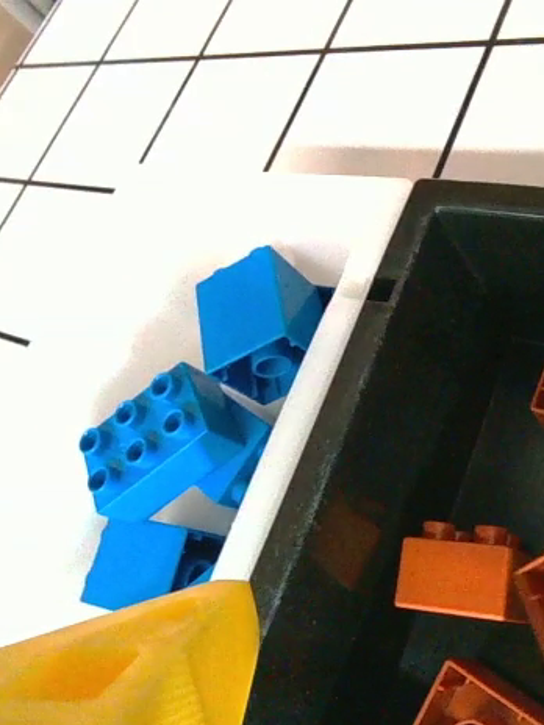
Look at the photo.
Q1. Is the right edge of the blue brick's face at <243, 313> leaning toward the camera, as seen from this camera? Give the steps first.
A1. Normal (right, down, forward): [-0.57, -0.38, -0.72]
Result: yes

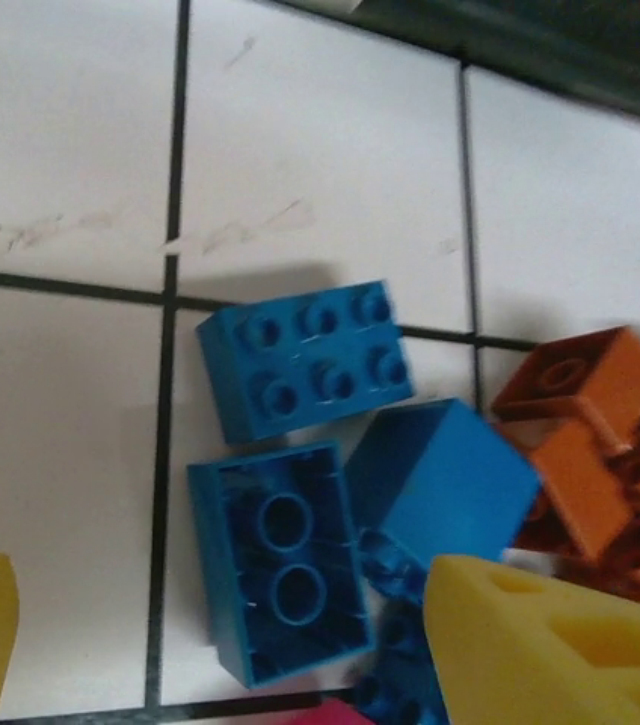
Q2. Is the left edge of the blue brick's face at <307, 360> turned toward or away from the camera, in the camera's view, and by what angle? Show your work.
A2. Normal (right, down, forward): [0.46, -0.18, -0.87]
Result: toward the camera by 27°

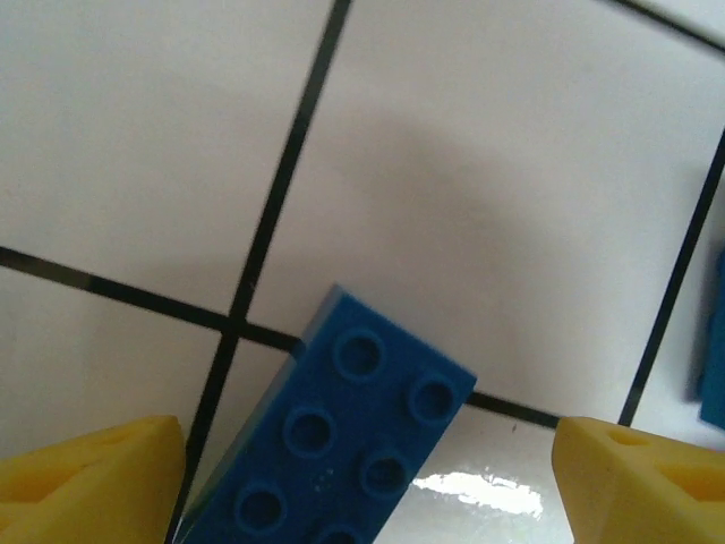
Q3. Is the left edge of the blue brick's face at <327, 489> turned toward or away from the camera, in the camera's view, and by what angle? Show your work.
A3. Normal (right, down, forward): [0.14, 0.07, -0.99]
Result: toward the camera by 5°

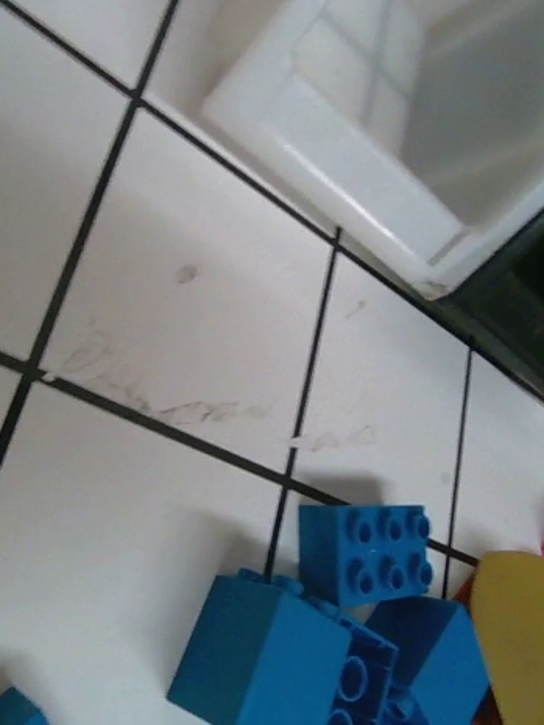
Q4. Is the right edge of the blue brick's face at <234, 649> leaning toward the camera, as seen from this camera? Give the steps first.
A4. Normal (right, down, forward): [-0.65, -0.55, -0.52]
Result: yes

